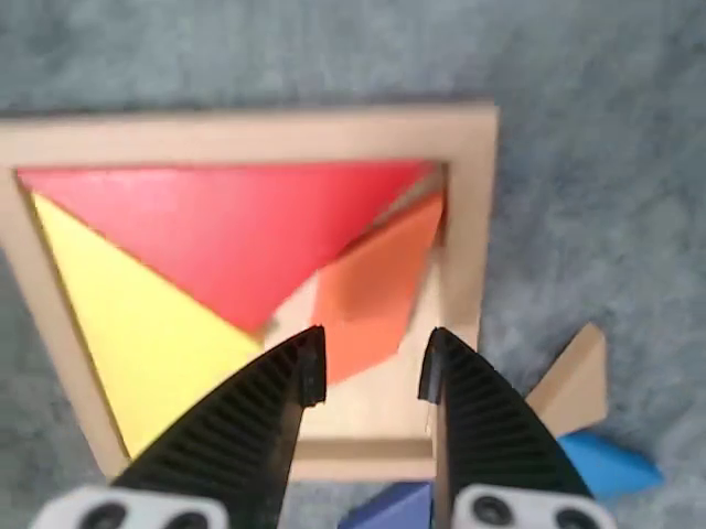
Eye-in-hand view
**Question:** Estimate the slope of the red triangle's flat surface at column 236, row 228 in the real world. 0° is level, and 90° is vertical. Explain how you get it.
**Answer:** Normal (right, down, forward): x=-0.04, y=0.51, z=-0.86
Up: x=-0.07, y=0.49, z=-0.87
Result: 2°

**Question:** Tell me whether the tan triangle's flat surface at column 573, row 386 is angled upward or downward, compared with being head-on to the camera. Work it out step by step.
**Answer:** Normal (right, down, forward): x=-0.41, y=0.28, z=-0.87
Result: down

